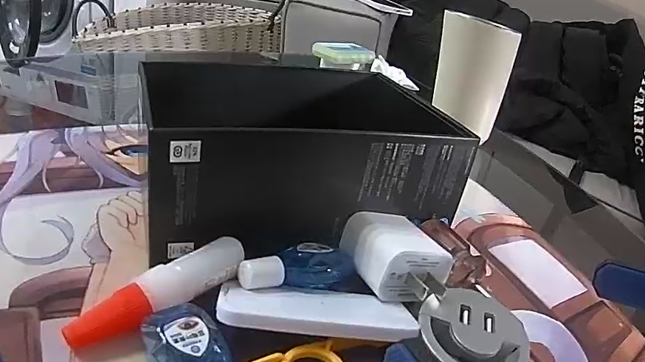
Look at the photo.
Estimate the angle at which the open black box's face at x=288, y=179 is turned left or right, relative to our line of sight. right by 22 degrees
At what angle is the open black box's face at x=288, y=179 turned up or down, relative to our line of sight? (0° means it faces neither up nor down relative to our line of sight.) down by 30 degrees
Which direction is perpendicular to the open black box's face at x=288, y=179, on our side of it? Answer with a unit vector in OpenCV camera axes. x=0.39, y=0.47, z=-0.79
